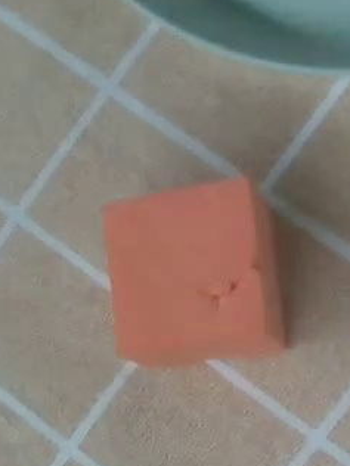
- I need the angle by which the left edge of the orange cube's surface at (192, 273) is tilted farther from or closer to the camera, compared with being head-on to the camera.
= 12 degrees farther from the camera
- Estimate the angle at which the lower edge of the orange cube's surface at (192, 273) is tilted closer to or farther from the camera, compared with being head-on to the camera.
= 8 degrees closer to the camera
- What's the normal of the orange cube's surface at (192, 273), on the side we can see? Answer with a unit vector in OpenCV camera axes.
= [-0.23, -0.16, -0.96]
